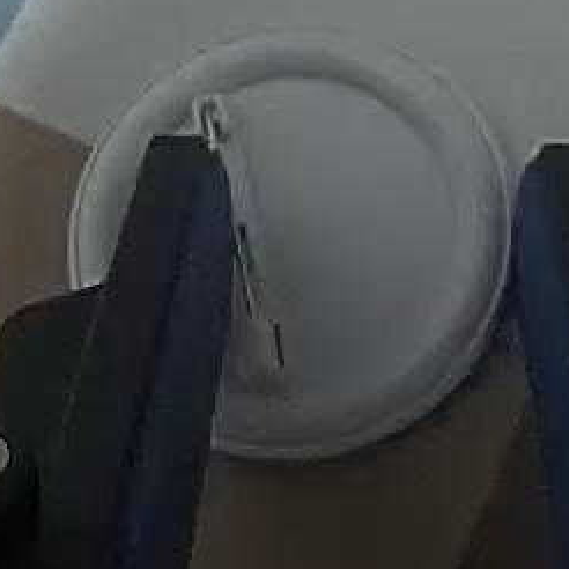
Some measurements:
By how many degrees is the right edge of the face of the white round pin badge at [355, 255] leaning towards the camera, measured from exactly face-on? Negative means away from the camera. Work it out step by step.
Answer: Normal (right, down, forward): [-0.13, -0.17, -0.98]
Result: 5
